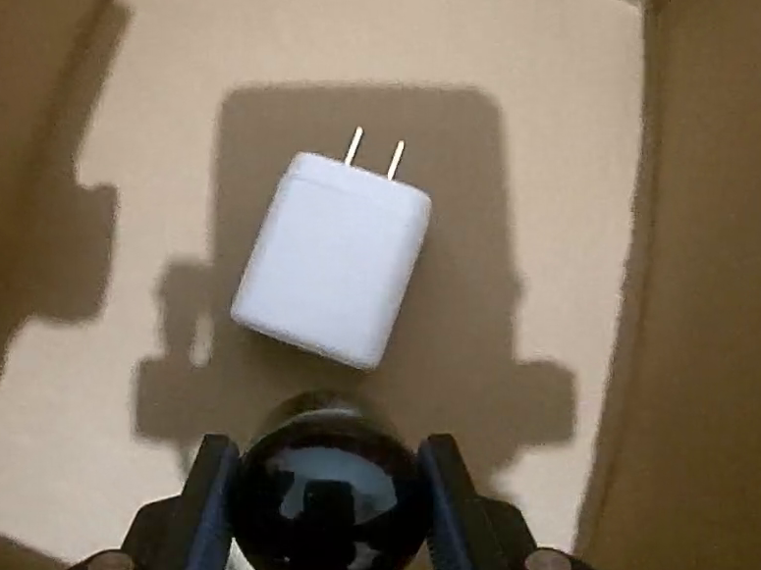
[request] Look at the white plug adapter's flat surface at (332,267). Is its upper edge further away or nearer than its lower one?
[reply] Further away
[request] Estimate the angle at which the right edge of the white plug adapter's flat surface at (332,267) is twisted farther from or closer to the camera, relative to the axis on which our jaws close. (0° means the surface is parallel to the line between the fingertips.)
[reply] 4° closer to the camera
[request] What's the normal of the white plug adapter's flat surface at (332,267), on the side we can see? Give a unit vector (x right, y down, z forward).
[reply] (0.01, -0.16, -0.99)
